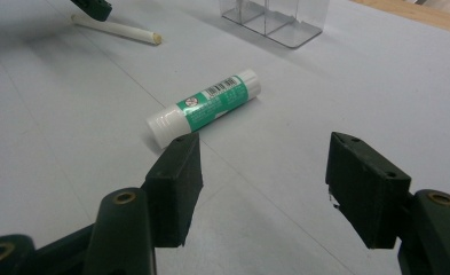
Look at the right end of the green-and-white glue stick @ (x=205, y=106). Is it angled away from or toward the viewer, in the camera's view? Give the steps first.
Ends: right (x=258, y=79); left (x=151, y=133)
Axis, left to right (right, down, forward): (0.83, -0.48, 0.28)
Result: away

